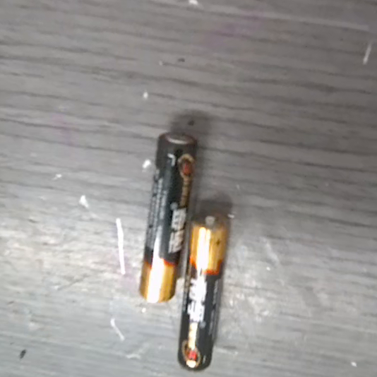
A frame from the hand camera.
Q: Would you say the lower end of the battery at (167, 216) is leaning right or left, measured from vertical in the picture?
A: Left
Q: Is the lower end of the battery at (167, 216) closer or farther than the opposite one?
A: Farther
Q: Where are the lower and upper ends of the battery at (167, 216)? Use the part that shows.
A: (155, 302) and (179, 134)
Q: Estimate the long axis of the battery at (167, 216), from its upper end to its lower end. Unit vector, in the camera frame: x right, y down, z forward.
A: (-0.15, 0.92, 0.36)
